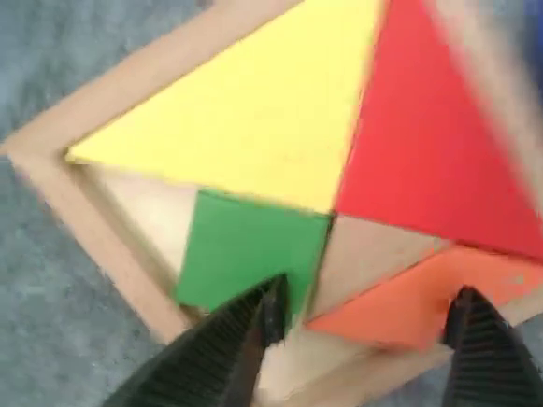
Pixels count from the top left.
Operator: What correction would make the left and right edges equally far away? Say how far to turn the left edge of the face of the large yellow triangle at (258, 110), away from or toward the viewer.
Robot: Turn it 2 deg toward the viewer
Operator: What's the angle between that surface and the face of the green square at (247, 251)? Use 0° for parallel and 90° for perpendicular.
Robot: 1 deg
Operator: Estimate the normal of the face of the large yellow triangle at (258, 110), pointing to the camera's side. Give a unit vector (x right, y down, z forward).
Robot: (0.00, 0.25, -0.97)
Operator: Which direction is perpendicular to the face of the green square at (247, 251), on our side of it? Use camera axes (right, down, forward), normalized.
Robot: (-0.02, 0.26, -0.96)
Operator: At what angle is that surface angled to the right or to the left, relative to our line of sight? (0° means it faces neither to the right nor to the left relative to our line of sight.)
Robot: 4 deg left
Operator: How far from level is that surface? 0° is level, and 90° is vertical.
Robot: 3 deg
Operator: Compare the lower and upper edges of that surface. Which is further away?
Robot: Lower
